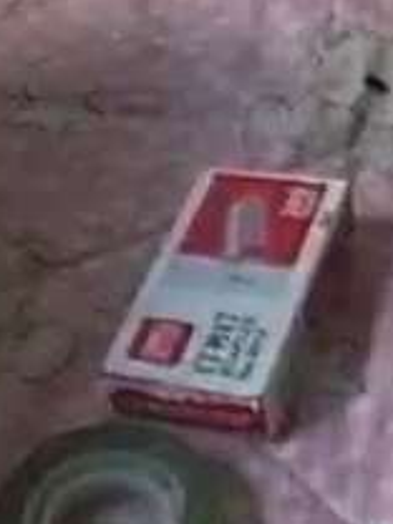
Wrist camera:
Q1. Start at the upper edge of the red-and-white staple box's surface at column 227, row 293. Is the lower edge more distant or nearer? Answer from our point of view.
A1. Nearer

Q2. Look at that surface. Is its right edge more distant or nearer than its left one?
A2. Nearer

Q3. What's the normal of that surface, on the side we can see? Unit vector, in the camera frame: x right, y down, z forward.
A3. [-0.17, -0.71, -0.68]

